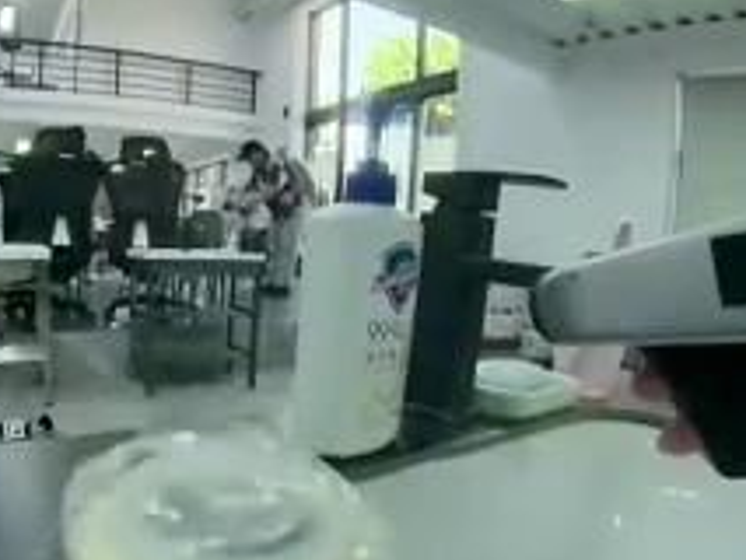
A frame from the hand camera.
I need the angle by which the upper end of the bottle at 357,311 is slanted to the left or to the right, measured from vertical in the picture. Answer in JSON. {"direction": "right", "degrees": 4}
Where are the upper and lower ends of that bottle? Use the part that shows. 366,162 and 345,457
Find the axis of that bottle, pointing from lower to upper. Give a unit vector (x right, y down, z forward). x=0.07, y=-1.00, z=-0.06
